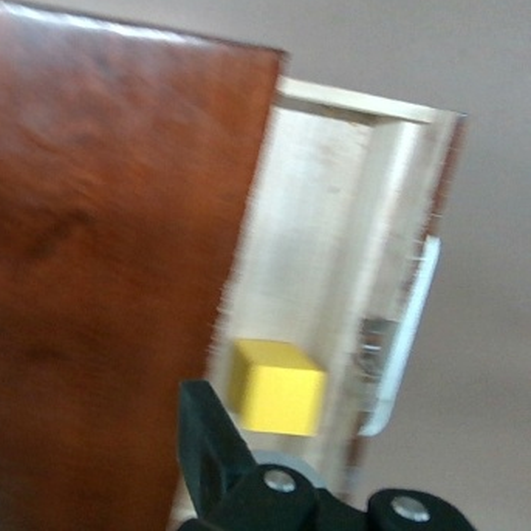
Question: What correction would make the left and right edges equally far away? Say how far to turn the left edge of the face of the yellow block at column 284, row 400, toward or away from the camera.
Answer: turn it away from the camera by 22 deg

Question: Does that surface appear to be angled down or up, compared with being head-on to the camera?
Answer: down

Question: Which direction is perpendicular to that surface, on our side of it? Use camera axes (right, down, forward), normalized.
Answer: x=0.33, y=0.26, z=-0.91

